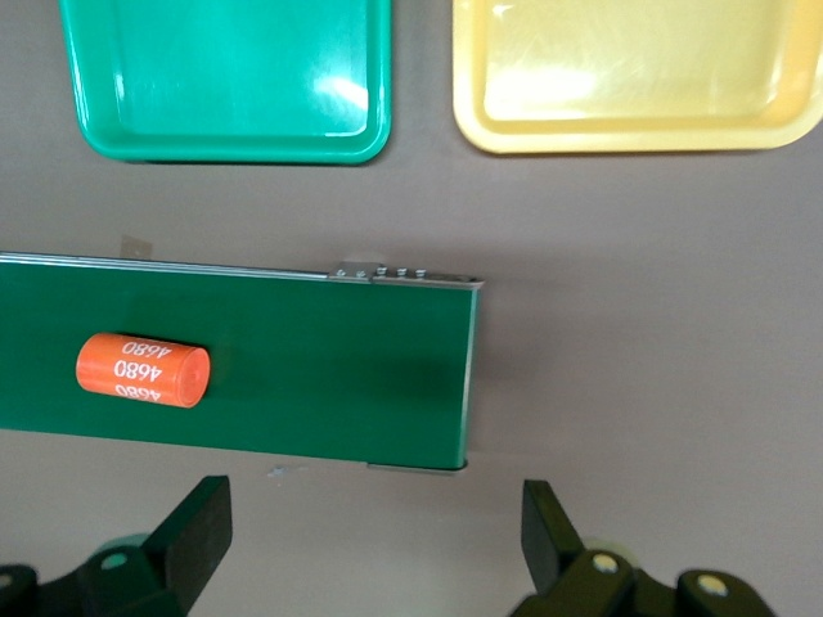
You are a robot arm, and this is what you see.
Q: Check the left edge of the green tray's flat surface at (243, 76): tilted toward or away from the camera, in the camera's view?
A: Away
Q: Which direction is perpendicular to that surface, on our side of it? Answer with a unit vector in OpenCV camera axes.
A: [-0.10, 0.26, -0.96]
